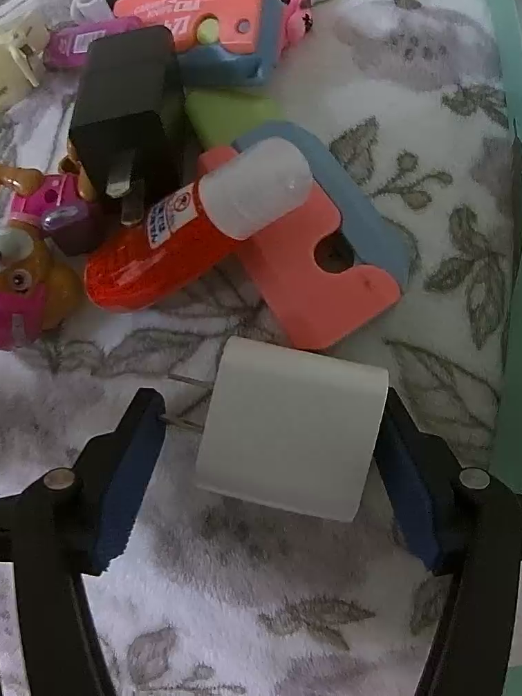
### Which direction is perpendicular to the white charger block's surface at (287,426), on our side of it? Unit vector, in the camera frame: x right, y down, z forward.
x=-0.14, y=-0.08, z=-0.99

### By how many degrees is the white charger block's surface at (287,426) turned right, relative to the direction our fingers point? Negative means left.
-9

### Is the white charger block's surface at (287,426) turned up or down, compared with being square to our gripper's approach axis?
up

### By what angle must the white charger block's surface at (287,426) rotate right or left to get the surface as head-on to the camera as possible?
turn it 5° right

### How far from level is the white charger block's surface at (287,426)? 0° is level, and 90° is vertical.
1°

